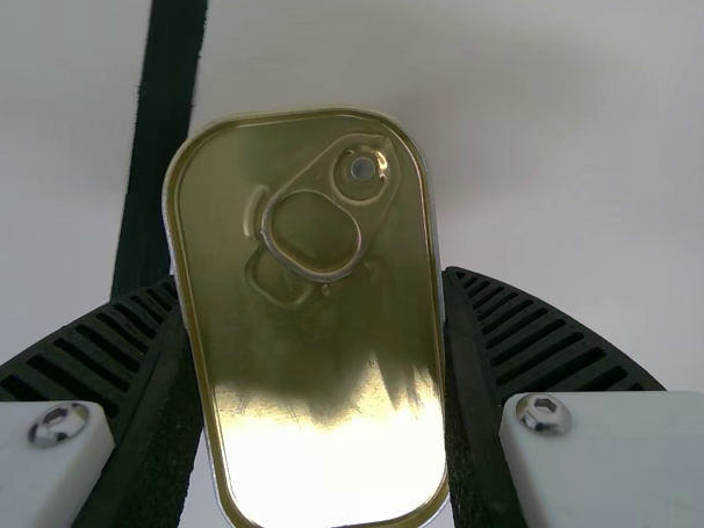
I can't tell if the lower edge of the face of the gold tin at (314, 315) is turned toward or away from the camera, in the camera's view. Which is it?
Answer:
away
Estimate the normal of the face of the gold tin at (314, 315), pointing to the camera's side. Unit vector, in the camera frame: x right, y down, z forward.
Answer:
x=0.06, y=0.09, z=-0.99
